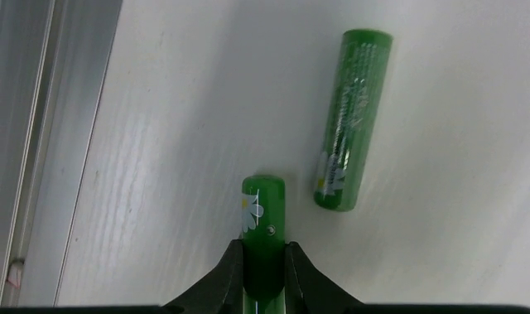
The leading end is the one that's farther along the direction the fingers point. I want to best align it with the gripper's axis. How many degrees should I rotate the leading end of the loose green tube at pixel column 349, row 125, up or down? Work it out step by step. Ends: upper column 370, row 29; lower column 330, row 210
Axis, lower to upper (right, down, forward): [0.18, -0.98, -0.05]
Fingers: [0.00, -0.66, 0.75]
Result: turn it down by 52 degrees
